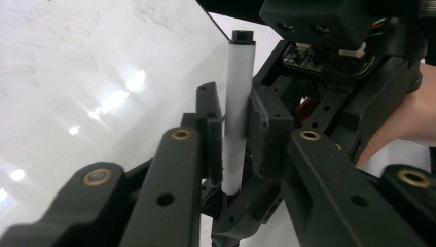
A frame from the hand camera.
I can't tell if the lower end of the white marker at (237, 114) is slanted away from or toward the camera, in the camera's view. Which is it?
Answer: away from the camera
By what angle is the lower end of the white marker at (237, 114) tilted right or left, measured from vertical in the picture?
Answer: 4° left
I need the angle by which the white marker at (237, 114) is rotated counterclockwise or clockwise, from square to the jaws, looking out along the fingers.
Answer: 3° clockwise
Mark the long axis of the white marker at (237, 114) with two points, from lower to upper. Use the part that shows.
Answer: (231, 194) and (244, 30)
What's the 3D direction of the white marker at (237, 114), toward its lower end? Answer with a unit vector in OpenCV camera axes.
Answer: [-0.05, 0.96, 0.27]
